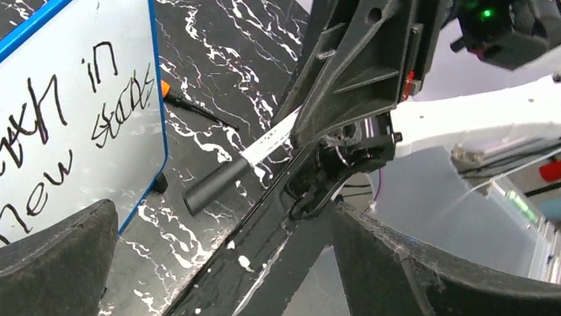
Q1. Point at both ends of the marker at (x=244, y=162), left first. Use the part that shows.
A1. (x=186, y=208) and (x=304, y=115)

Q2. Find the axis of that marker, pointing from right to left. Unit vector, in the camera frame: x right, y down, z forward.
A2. (-0.65, 0.54, -0.53)

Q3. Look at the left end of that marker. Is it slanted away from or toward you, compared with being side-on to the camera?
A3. toward me

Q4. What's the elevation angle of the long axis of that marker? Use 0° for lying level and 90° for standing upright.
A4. 5°

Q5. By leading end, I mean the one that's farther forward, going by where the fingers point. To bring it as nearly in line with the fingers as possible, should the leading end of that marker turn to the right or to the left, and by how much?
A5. turn it 46° to the left

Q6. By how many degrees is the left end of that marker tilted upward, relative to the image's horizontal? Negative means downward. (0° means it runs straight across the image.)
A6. -38

